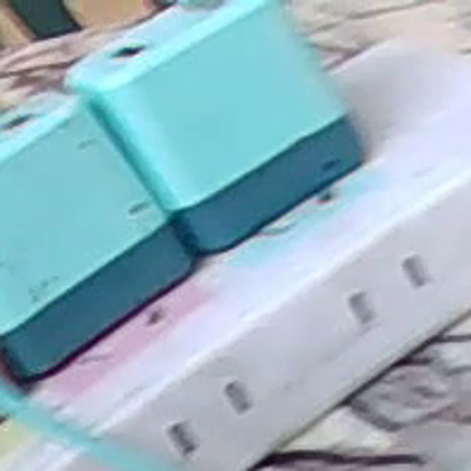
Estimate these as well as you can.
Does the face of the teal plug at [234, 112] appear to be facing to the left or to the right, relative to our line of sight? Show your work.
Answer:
Normal (right, down, forward): (0.42, 0.18, -0.89)
Result: Right.
